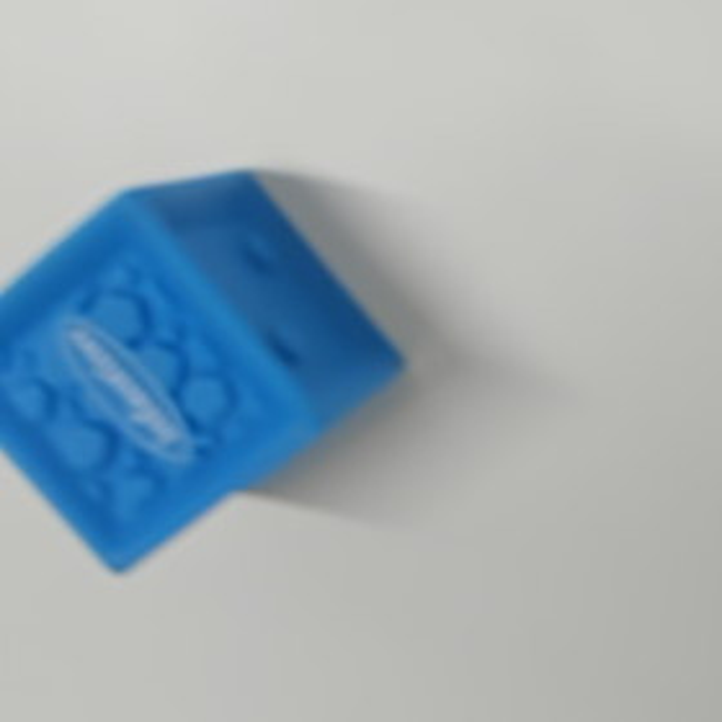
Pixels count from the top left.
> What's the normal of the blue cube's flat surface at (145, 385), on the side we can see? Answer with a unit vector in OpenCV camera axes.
x=-0.34, y=0.20, z=-0.92
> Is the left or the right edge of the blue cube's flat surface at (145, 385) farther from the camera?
left
